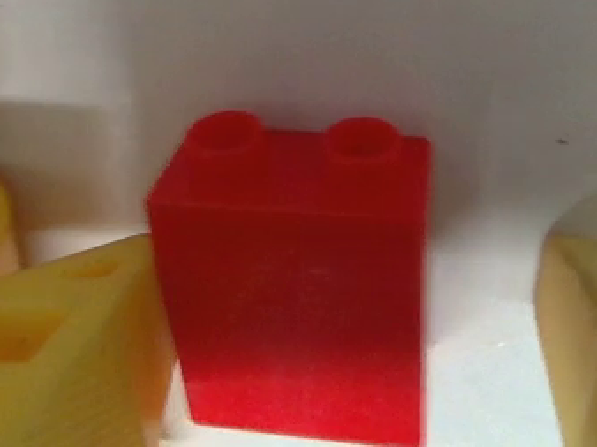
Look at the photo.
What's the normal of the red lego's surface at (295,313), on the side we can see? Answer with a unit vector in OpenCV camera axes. (-0.17, 0.65, -0.74)
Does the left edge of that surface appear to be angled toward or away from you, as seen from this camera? away
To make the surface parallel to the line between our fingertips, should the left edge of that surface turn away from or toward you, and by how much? turn it 6 degrees toward me
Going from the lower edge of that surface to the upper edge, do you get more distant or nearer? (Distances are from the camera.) nearer
